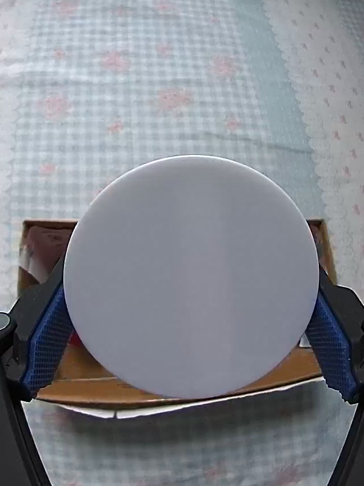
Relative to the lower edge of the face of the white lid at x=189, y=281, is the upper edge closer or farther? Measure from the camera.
Closer.
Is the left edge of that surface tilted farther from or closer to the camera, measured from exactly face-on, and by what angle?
Closer by 3°.
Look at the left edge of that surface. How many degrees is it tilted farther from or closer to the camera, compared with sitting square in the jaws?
Closer by 3°.
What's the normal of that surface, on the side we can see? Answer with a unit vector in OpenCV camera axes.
(0.04, 0.09, -1.00)
